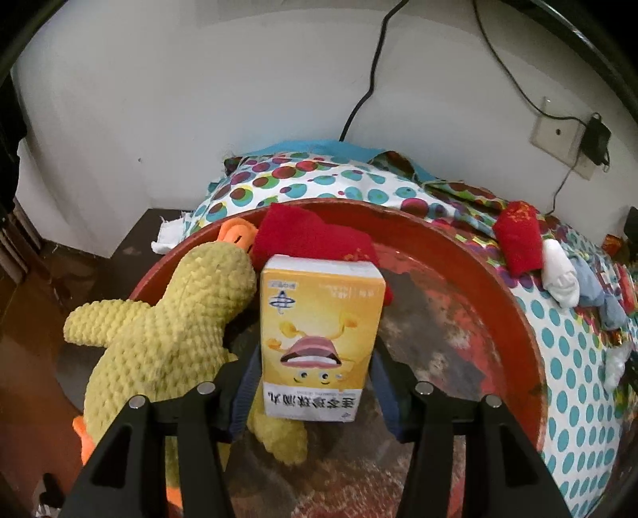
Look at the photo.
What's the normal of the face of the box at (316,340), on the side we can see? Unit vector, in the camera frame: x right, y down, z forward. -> (-0.04, 0.16, -0.99)
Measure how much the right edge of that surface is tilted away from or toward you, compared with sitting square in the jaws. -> Toward me by 4 deg
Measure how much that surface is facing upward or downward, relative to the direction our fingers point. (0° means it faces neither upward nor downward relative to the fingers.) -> Upward by 2 deg
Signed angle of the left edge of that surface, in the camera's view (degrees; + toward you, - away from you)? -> -3
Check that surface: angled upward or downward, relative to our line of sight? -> Downward
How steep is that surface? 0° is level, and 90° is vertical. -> 49 deg
